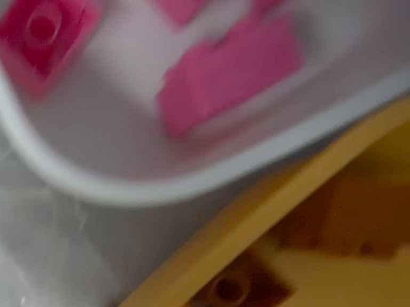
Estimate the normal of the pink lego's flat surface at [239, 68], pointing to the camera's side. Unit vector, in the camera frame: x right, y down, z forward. (0.37, -0.21, -0.90)
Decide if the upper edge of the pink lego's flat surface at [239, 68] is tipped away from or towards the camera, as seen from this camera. Away from the camera.
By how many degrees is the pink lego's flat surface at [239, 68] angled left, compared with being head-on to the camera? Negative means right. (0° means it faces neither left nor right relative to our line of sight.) -25
